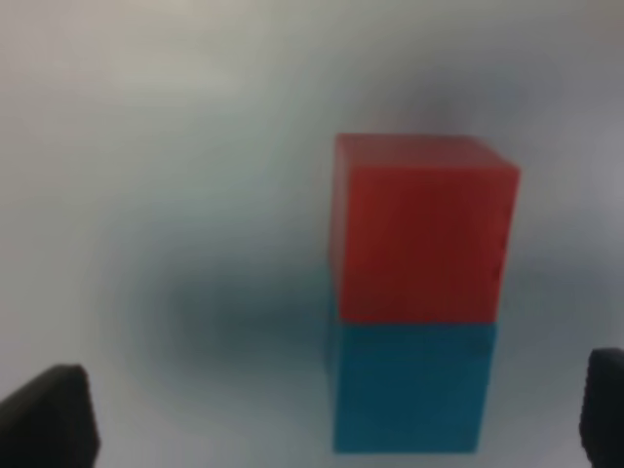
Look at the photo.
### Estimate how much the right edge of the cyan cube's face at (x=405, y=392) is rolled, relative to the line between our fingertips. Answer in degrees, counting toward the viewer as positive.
-2

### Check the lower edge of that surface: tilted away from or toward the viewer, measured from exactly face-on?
away

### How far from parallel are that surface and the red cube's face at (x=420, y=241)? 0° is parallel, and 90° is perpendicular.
3 deg

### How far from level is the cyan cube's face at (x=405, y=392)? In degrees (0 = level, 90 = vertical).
2 deg

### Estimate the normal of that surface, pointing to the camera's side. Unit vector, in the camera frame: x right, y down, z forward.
x=0.06, y=0.28, z=-0.96

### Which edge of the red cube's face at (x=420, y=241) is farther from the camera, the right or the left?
right

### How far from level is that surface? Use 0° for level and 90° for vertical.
2 deg

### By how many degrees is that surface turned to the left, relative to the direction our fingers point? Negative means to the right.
-3

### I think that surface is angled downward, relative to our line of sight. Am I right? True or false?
true

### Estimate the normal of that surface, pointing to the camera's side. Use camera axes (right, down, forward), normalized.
x=0.08, y=0.33, z=-0.94

